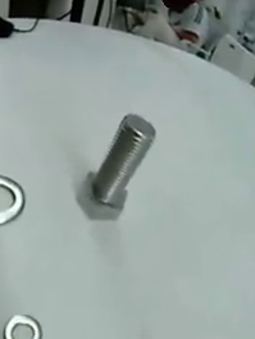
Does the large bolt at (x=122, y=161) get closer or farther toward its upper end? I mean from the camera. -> closer
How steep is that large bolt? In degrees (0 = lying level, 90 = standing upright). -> 89 degrees
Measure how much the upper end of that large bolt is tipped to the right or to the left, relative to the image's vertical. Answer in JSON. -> {"direction": "right", "degrees": 27}
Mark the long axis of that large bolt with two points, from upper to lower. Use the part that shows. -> (x=142, y=118) and (x=100, y=203)
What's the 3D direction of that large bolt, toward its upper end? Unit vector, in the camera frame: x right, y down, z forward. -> [0.40, -0.67, -0.62]
